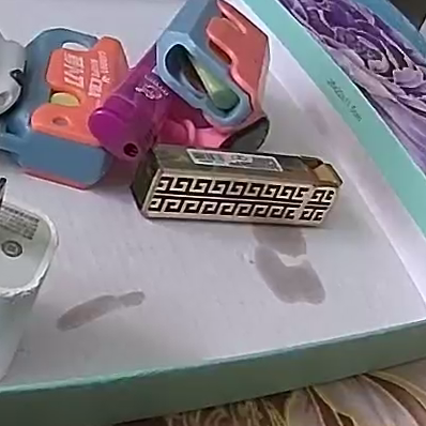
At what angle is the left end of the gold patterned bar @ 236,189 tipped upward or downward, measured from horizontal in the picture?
5 degrees upward
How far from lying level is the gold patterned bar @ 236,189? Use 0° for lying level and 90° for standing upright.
1 degree
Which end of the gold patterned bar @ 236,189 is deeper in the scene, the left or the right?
the right end
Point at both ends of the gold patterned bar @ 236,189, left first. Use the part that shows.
132,181 and 340,199
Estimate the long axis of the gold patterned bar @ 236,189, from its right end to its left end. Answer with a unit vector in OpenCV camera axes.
(-0.85, -0.04, -0.52)
